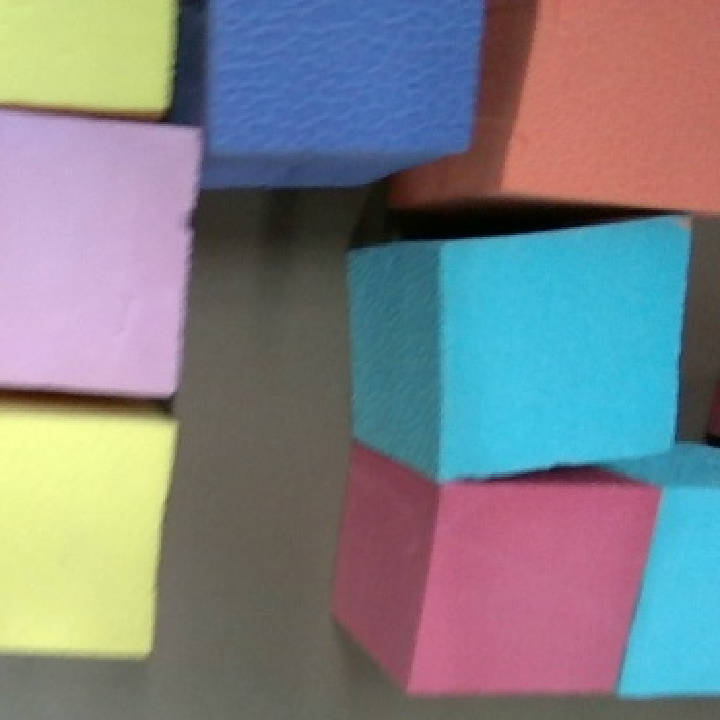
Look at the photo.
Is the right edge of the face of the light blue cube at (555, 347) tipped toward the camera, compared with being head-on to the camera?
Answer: no
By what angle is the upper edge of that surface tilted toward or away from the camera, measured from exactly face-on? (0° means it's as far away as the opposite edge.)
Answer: toward by 7 degrees
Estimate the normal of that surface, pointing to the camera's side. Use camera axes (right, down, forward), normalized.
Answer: [0.39, 0.10, -0.92]
